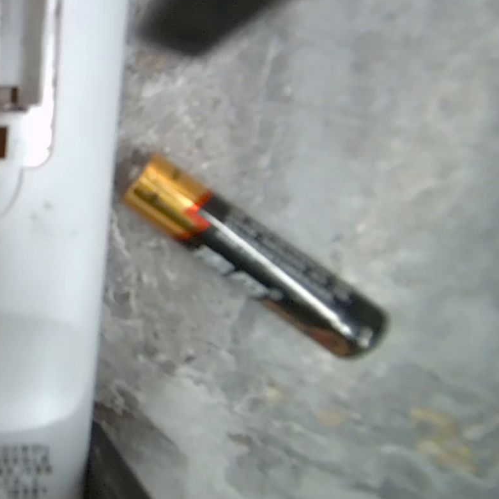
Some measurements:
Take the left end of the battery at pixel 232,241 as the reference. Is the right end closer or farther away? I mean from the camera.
farther away
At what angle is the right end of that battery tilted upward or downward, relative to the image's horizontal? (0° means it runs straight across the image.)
downward by 35°
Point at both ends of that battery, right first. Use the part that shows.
377,343 and 122,164
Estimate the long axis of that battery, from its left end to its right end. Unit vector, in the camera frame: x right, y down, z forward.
x=0.76, y=0.58, z=0.30
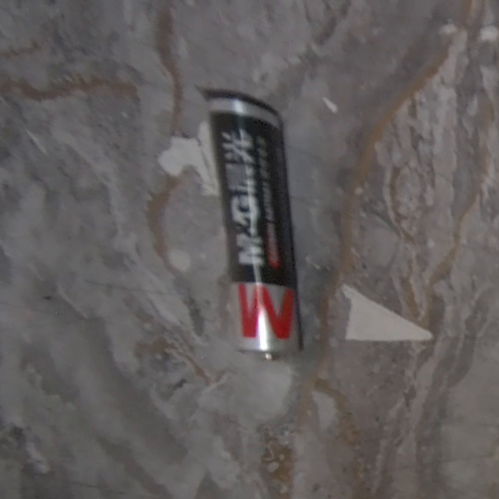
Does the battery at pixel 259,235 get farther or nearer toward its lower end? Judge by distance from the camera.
nearer
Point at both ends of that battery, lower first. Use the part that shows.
273,358 and 243,94
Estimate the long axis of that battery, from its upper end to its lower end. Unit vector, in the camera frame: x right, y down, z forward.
x=0.00, y=0.99, z=-0.17
